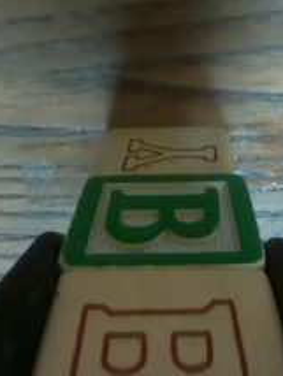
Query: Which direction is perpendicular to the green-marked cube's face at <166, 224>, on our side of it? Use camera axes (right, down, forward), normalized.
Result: x=0.00, y=-0.85, z=-0.53
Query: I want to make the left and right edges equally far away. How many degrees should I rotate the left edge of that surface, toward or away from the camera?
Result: Turn it 2 deg away from the camera
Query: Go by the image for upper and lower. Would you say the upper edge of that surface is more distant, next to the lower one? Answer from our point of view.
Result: Yes
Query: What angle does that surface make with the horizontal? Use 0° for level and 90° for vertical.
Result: 85 deg
